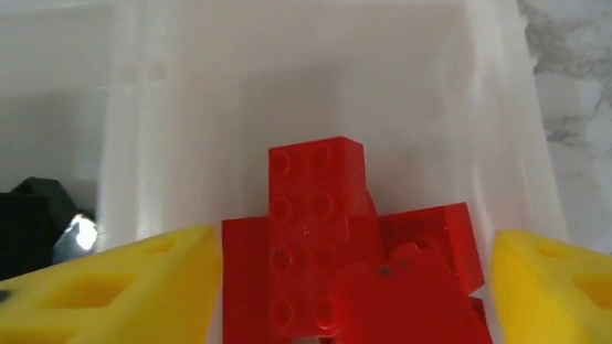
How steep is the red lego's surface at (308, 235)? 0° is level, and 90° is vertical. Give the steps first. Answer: Normal (right, down, forward): [-0.22, -0.13, -0.97]
Up: [-0.12, -0.11, -0.99]
Result: 6°.
